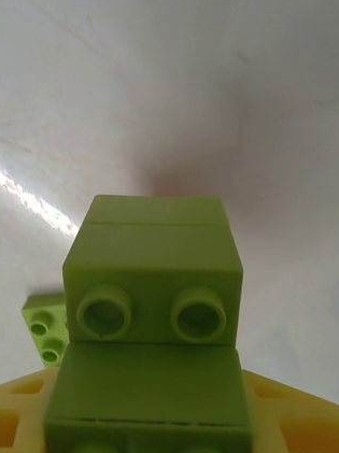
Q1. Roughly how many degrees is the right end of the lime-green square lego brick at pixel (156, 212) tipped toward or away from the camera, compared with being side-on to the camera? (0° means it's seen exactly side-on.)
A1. away from the camera by 1°

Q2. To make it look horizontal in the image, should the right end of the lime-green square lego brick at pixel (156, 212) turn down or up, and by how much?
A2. turn it up by 2°

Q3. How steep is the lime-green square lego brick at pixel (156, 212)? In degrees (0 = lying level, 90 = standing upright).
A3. 2°

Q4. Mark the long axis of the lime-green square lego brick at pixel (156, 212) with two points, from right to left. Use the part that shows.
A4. (229, 214) and (84, 210)

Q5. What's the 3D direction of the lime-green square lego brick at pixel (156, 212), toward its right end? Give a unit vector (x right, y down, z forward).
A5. [1.00, 0.03, 0.04]

